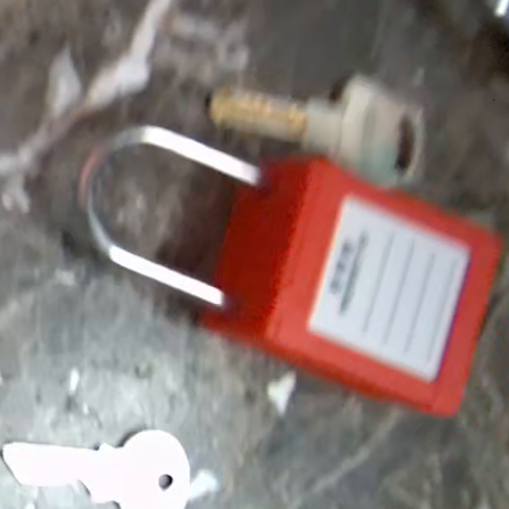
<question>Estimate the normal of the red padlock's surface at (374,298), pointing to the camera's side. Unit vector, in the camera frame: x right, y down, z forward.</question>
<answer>x=0.65, y=0.01, z=-0.76</answer>
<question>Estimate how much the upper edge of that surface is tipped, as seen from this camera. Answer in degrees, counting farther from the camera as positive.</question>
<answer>-4</answer>
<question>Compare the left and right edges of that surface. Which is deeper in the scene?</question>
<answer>Right.</answer>
